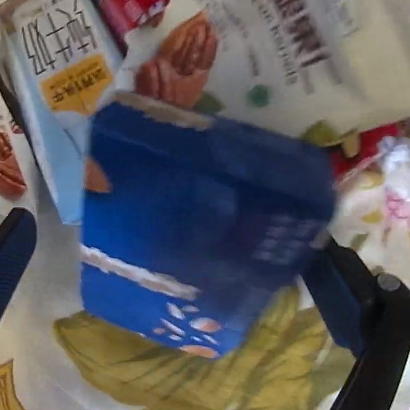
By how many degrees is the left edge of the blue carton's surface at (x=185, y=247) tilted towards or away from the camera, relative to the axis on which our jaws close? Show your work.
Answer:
Normal (right, down, forward): x=-0.23, y=0.63, z=-0.74
Line between the fingertips: x=0.99, y=-0.01, z=0.15
Result: 20° away from the camera
